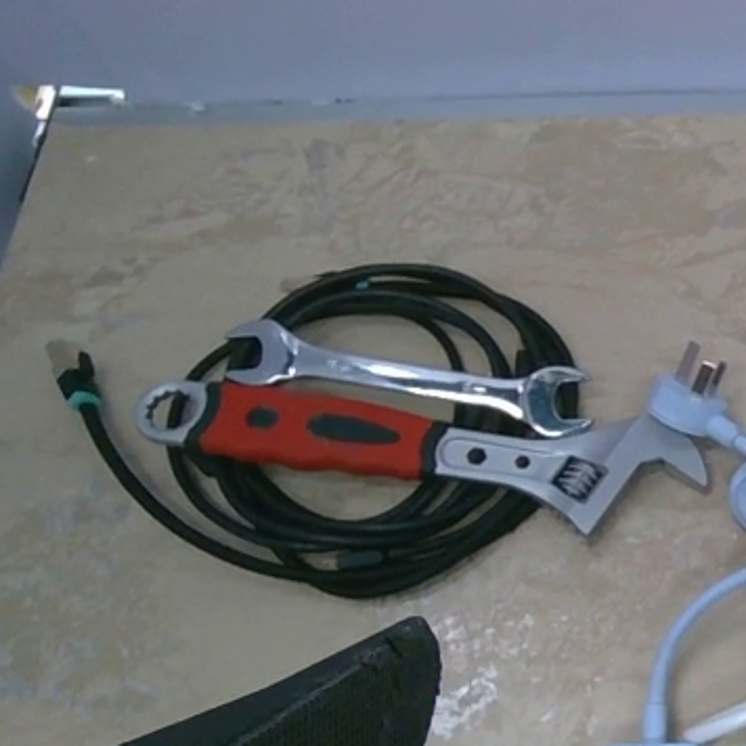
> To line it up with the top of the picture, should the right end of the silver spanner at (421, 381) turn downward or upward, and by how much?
Turn it 10 deg upward
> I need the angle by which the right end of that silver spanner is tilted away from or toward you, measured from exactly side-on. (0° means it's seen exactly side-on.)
19 deg toward me
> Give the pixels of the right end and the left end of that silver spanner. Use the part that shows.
(592, 411) and (225, 346)
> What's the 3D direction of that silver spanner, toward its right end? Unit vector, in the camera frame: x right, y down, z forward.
(0.92, 0.16, -0.36)
